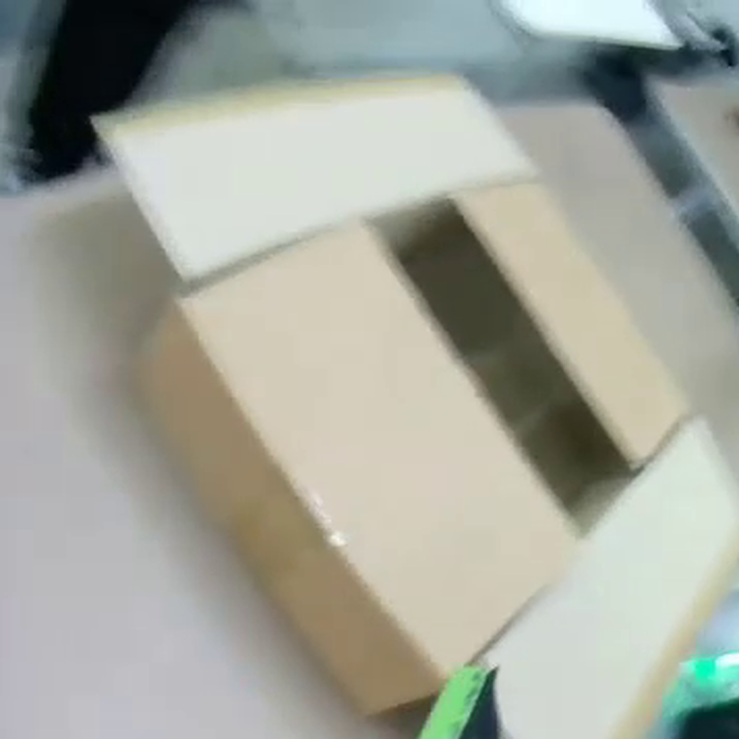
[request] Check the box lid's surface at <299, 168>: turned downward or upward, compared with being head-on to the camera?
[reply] up
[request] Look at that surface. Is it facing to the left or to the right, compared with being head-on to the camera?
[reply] right
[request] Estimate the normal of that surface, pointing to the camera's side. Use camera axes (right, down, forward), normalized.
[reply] [0.47, -0.48, -0.74]
